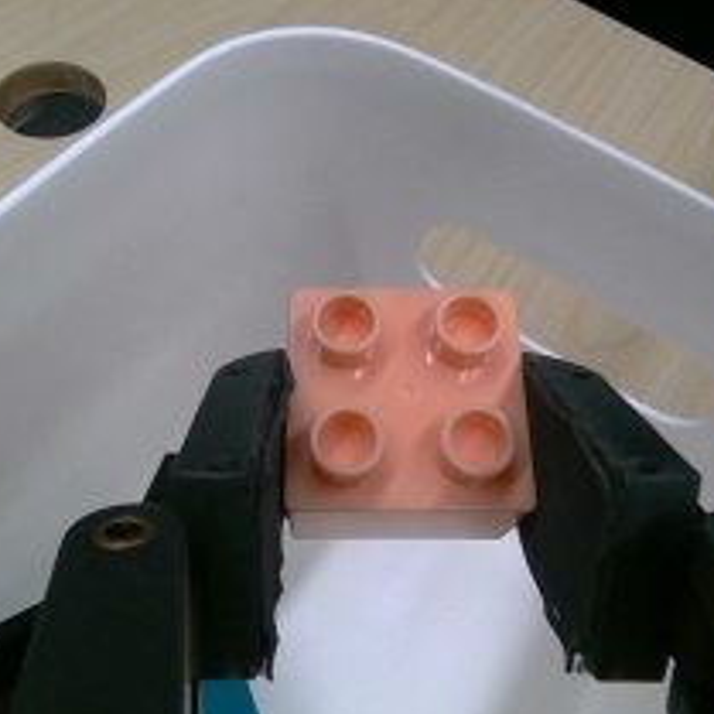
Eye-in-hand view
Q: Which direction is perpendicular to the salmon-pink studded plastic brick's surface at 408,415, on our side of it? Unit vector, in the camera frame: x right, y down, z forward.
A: (0.04, -0.42, -0.91)
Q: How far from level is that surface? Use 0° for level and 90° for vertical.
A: 9°
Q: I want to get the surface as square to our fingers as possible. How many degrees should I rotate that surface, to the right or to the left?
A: Turn it to the left by 1°
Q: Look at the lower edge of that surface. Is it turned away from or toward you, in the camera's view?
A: Toward me
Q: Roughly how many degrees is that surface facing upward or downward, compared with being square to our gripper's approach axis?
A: Upward by 41°
